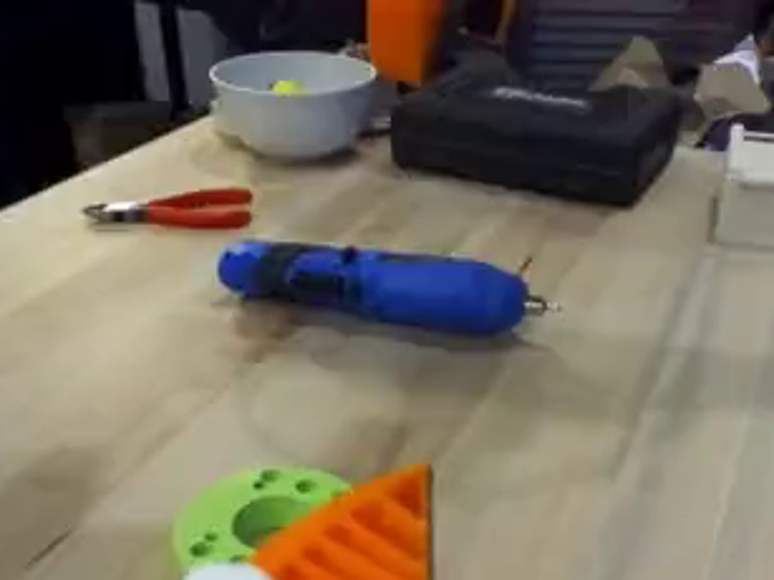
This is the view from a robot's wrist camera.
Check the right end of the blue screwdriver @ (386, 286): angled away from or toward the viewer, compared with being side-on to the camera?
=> toward
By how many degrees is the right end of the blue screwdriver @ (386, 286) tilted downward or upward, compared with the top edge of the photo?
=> 9 degrees down
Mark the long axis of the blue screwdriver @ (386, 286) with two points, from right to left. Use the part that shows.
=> (547, 311) and (220, 261)
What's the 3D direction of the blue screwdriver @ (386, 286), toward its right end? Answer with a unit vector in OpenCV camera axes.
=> [0.93, 0.14, -0.33]
